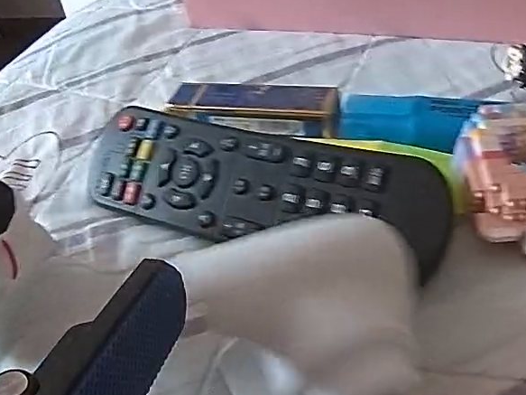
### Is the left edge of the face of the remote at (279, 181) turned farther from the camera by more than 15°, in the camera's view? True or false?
true

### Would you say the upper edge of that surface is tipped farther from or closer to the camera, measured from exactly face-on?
farther

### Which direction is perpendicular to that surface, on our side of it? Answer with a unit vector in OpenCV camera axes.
[-0.50, -0.30, -0.82]

